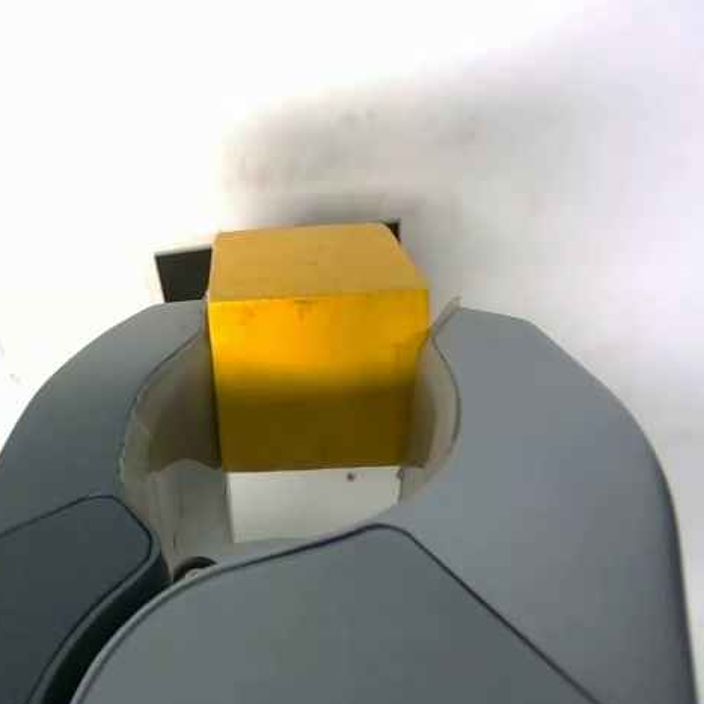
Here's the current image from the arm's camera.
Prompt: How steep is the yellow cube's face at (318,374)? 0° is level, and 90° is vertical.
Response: 8 degrees

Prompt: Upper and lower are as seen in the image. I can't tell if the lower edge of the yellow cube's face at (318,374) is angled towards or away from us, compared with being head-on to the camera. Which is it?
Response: Away

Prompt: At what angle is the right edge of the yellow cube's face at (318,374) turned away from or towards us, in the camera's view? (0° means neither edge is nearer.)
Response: Away by 5 degrees

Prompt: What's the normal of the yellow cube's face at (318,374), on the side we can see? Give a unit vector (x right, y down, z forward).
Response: [0.13, 0.38, -0.92]

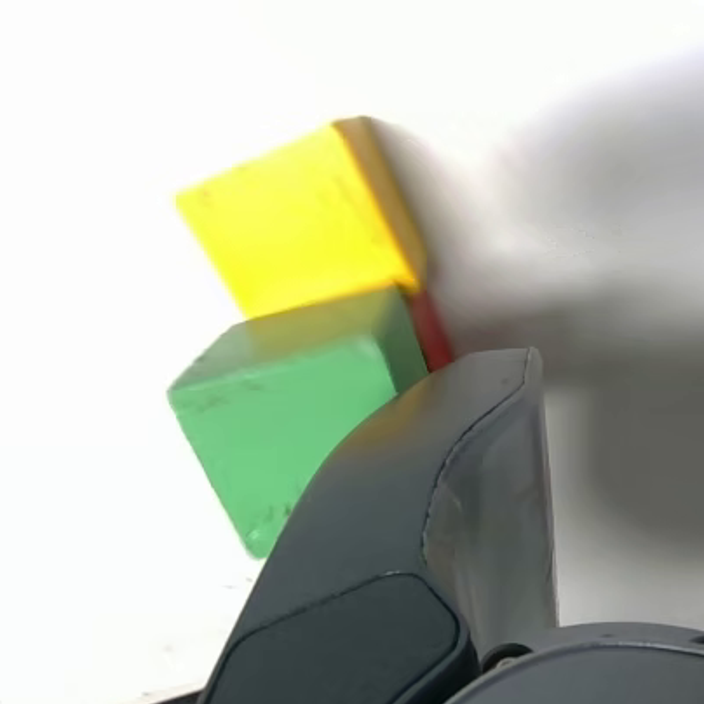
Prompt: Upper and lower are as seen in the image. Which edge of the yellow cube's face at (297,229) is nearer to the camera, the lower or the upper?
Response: Upper

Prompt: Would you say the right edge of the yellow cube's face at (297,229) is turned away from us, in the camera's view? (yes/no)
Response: No

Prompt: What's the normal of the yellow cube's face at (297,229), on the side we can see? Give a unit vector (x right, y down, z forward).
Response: [-0.15, 0.39, -0.91]

